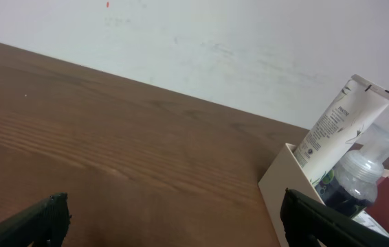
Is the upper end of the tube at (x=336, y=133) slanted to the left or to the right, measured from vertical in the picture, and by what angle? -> 38° right
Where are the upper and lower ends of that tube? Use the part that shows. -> (x=376, y=81) and (x=301, y=177)
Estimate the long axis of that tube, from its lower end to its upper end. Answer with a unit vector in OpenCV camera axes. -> (0.41, -0.85, -0.33)
